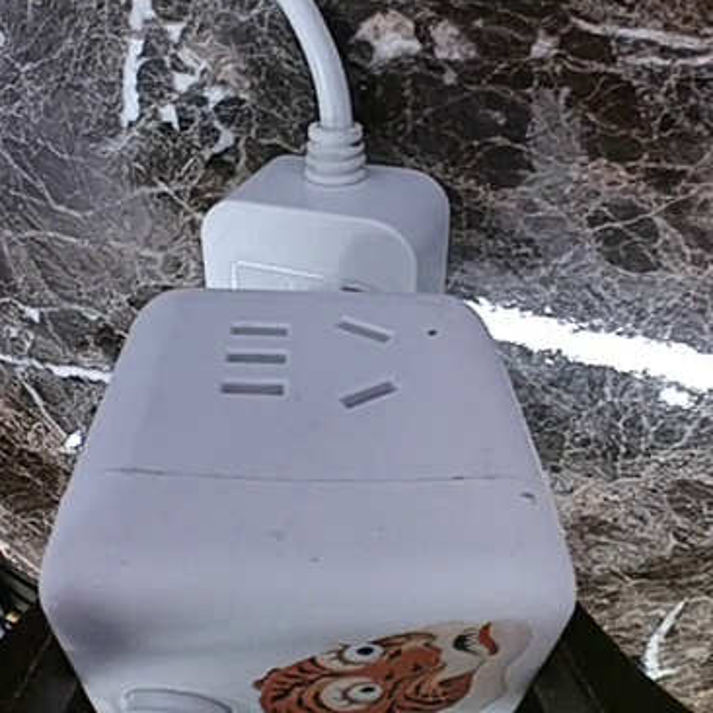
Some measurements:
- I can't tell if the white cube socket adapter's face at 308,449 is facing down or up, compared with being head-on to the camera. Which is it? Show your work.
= Normal (right, down, forward): x=0.06, y=-0.79, z=-0.61
Result: up
